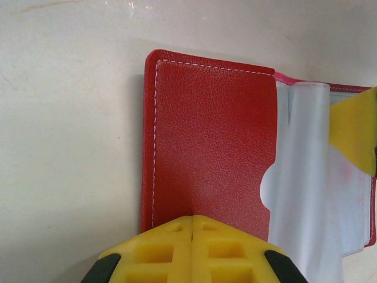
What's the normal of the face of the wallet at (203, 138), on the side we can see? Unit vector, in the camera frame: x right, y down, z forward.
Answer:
[0.39, 0.08, -0.92]
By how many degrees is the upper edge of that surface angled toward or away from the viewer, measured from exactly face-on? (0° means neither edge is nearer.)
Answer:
5° toward
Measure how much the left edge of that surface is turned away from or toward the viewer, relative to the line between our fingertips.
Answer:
24° toward
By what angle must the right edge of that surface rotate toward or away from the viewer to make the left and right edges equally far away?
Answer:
turn it 27° toward the viewer
